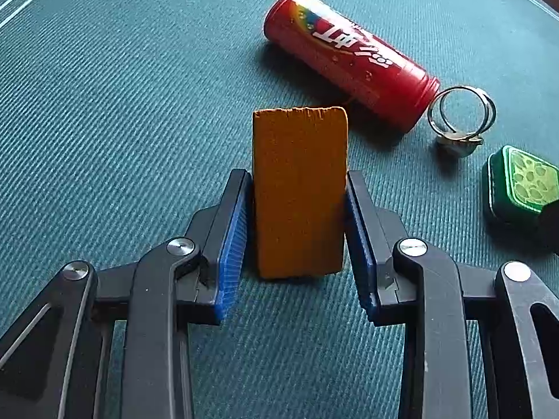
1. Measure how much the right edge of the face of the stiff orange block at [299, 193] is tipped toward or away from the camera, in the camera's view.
Away by 7°
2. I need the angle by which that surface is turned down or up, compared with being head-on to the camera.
Down by 19°
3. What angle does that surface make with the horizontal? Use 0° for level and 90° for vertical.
45°
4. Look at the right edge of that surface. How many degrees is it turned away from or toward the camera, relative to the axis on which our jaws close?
Away by 5°
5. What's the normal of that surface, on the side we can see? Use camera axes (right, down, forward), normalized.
(0.06, 0.37, -0.93)
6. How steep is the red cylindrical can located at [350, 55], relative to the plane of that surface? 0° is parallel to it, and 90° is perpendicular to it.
20°
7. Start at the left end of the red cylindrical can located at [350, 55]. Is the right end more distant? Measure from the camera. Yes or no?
No
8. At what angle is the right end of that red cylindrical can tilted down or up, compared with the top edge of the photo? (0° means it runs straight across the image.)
Down by 34°
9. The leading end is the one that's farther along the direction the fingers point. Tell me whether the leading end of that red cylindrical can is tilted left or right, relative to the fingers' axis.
Left
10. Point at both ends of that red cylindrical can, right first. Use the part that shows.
[426, 107] and [272, 5]
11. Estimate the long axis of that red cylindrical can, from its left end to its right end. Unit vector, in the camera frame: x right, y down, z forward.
(0.78, 0.62, -0.08)
